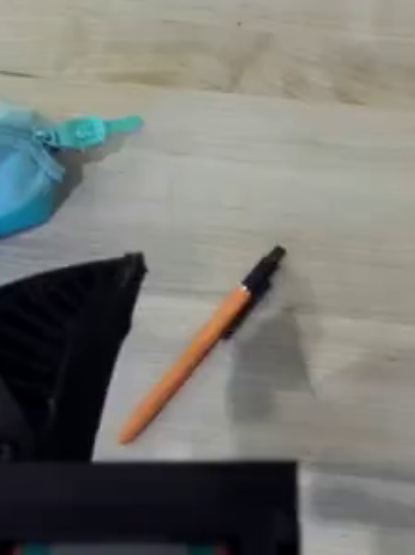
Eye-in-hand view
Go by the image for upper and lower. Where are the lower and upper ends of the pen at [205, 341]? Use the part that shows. [120, 442] and [283, 248]
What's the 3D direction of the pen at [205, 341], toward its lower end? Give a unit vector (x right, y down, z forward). [-0.65, 0.76, 0.04]
